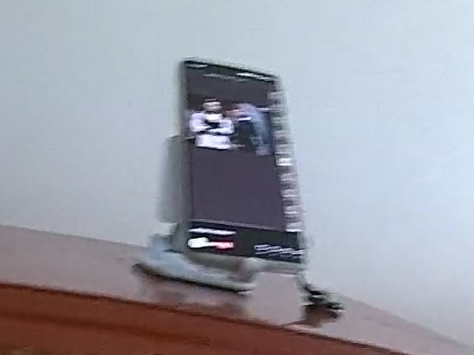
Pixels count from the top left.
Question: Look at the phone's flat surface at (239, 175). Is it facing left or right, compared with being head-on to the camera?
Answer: right

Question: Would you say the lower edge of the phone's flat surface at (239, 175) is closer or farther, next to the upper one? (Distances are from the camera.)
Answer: closer

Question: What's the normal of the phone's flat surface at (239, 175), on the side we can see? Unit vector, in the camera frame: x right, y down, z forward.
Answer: [0.29, -0.56, -0.77]

